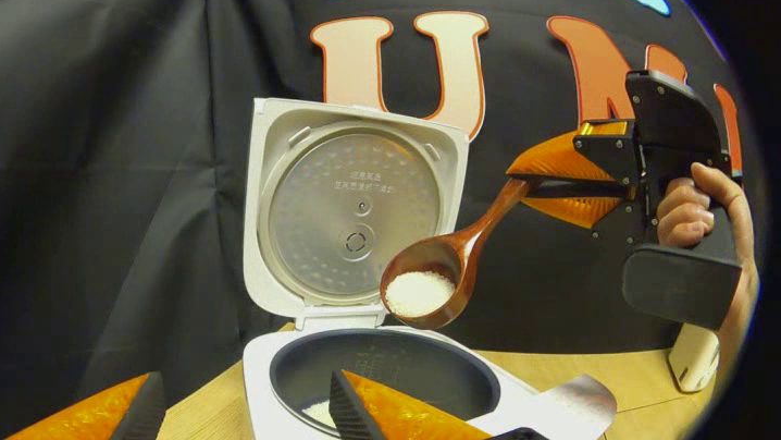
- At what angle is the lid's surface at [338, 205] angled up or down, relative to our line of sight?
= 13° down
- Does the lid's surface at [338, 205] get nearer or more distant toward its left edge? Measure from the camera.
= nearer
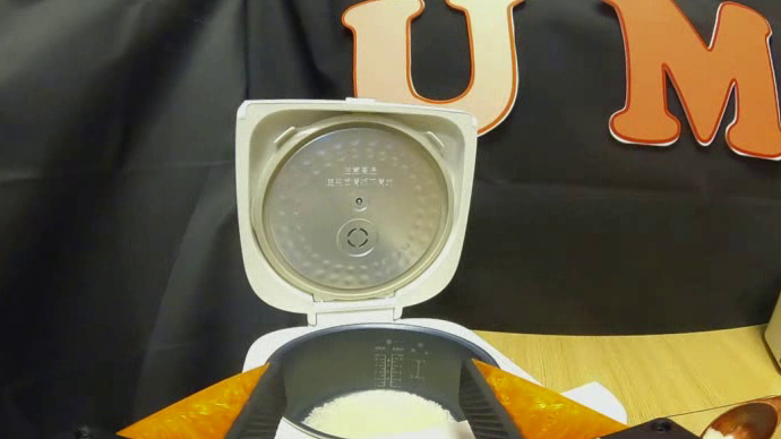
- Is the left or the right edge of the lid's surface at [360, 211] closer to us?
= the left edge
